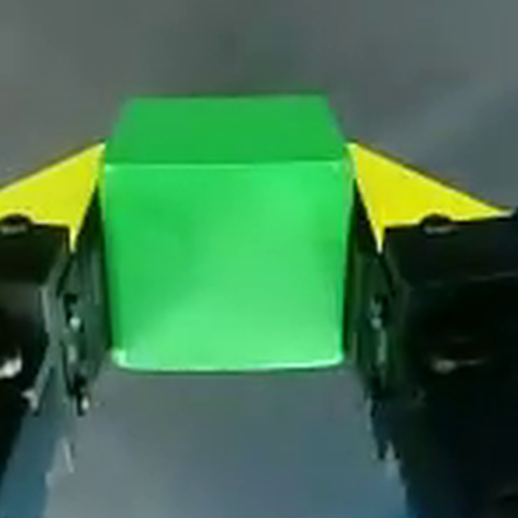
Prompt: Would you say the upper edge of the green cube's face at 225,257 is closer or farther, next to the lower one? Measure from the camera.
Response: Closer

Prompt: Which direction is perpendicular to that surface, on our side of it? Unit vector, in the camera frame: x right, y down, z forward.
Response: (0.04, 0.43, -0.90)

